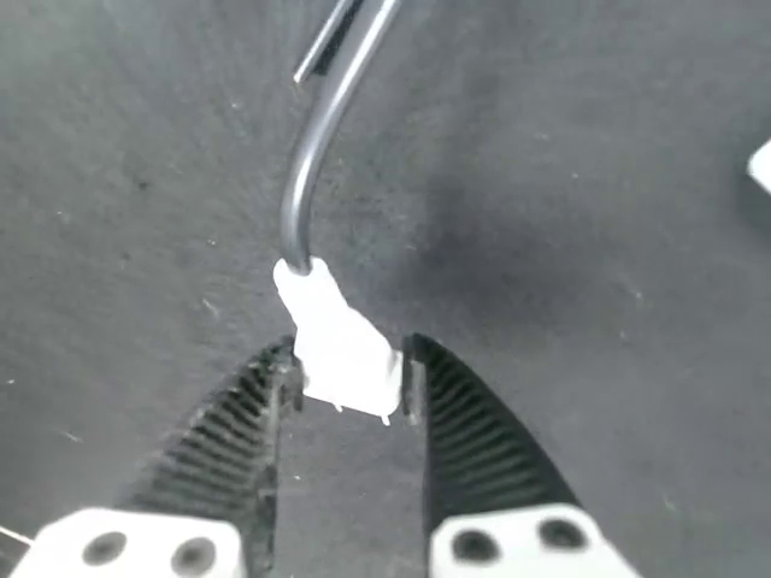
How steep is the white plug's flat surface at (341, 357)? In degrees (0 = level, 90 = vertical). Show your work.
Normal (right, down, forward): [0.01, 0.27, -0.96]
Up: [-0.08, 0.58, -0.81]
Result: 21°
